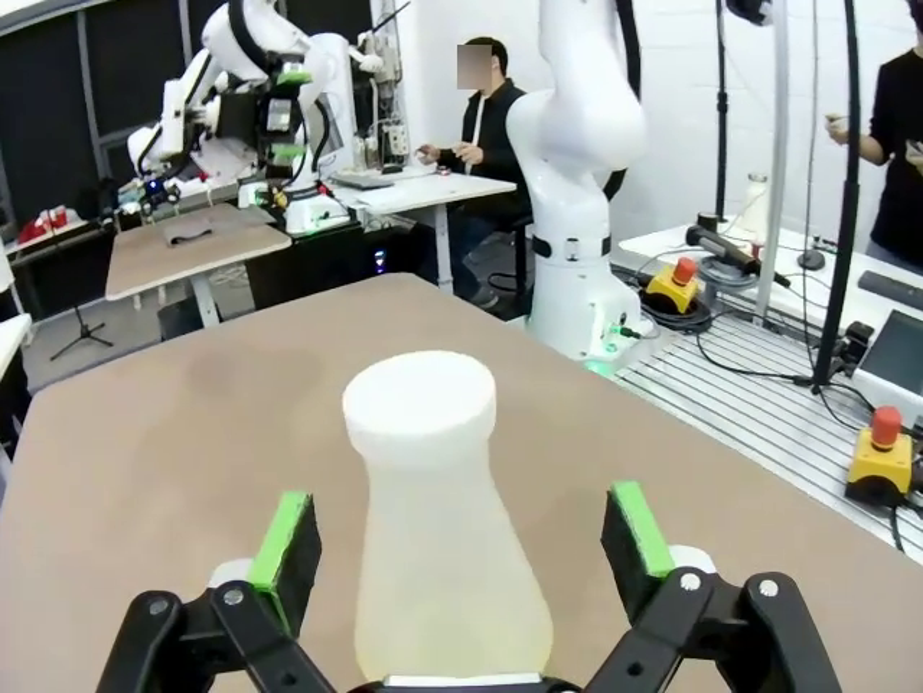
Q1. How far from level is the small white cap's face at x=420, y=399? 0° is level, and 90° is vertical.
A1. 0 degrees

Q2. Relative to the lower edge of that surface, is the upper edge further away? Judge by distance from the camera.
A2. yep

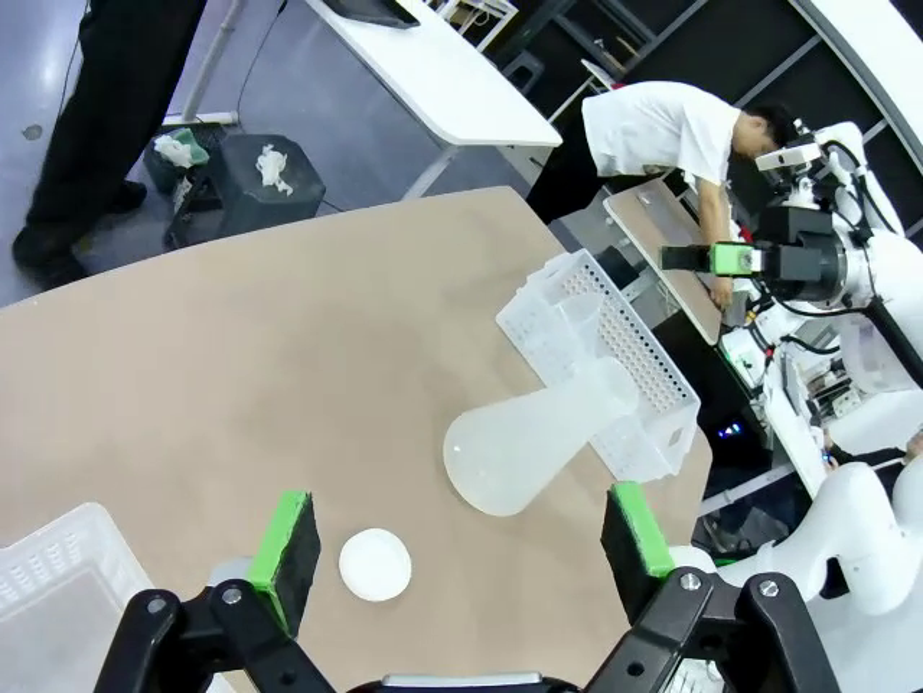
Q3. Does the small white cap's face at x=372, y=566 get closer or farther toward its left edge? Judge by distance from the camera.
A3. closer

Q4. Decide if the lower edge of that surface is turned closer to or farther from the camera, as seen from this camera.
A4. closer

